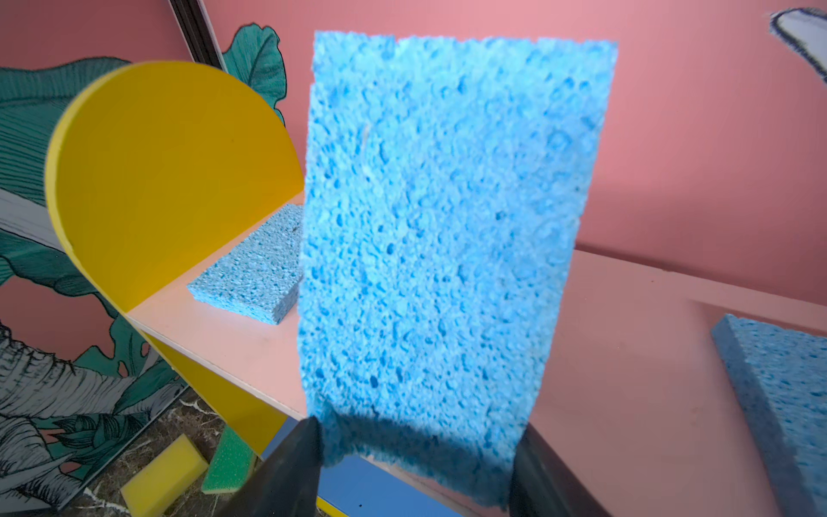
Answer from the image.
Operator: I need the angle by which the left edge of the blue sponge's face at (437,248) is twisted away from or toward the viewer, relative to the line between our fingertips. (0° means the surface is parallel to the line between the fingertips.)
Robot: Away by 14°
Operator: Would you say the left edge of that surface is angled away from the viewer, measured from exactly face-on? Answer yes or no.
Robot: Yes
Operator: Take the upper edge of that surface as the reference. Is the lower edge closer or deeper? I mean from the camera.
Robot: Deeper
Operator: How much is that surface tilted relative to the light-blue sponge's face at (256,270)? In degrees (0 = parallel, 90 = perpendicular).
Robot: 61°
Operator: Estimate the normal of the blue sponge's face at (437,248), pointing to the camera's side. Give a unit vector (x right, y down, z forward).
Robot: (-0.23, 0.17, -0.96)
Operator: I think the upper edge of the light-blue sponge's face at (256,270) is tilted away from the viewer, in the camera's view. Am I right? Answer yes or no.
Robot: Yes
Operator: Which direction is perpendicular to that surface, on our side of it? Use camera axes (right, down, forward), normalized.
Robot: (-0.04, -0.77, -0.64)
